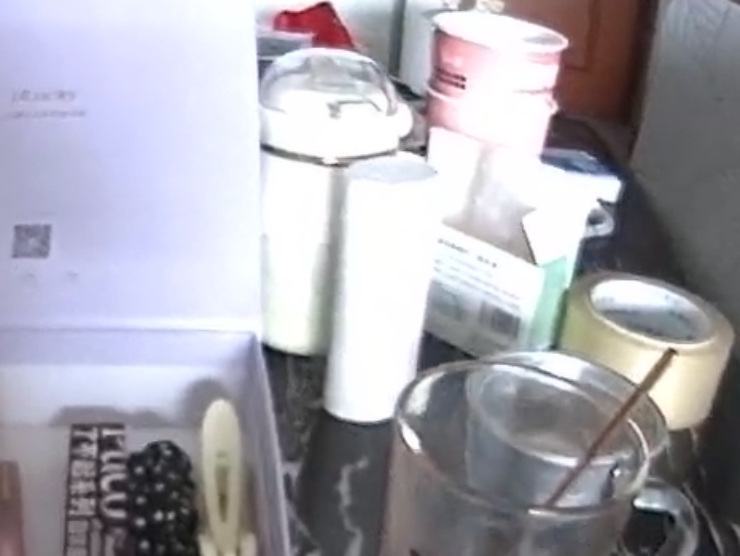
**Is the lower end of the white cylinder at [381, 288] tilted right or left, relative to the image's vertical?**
left

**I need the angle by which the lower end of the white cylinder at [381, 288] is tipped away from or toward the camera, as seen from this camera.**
25 degrees away

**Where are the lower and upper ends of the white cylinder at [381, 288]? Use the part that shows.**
[360, 423] and [400, 152]

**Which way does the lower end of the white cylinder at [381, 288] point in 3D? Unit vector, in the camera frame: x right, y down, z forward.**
x=-0.13, y=0.90, z=0.41

